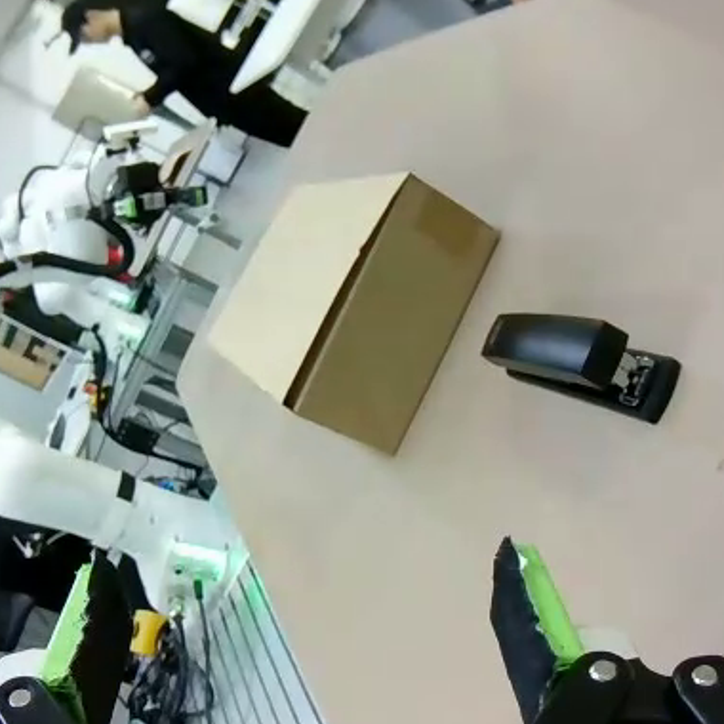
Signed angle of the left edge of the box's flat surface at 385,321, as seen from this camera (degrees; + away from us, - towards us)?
-24

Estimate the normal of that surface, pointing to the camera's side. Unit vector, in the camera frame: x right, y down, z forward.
[0.37, 0.25, -0.90]

